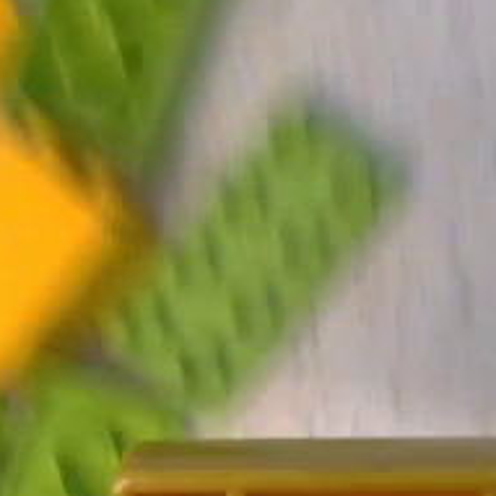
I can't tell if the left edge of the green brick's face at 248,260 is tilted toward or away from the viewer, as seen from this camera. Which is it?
Away from the viewer.
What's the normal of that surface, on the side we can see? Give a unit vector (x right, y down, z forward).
(-0.18, -0.16, -0.97)
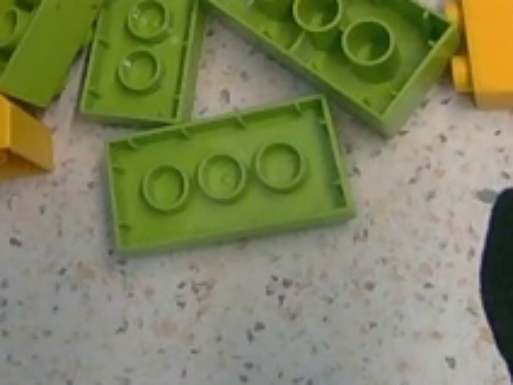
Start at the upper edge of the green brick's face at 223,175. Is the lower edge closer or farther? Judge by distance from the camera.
Closer.
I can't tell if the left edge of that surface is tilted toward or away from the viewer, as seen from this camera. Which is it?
Away from the viewer.
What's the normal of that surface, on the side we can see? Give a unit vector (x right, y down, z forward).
(-0.21, -0.19, -0.96)
